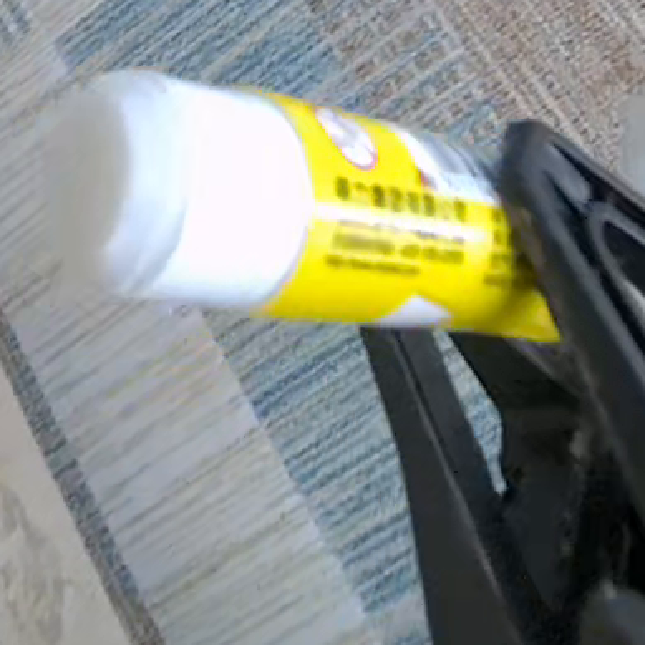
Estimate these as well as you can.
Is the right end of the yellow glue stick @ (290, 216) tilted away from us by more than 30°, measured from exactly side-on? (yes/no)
Yes.
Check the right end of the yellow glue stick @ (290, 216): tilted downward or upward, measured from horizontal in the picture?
Downward.
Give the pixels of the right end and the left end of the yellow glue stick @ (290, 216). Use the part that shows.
(562, 281) and (43, 156)
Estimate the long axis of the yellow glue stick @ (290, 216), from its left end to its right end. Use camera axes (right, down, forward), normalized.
(0.66, 0.08, 0.75)
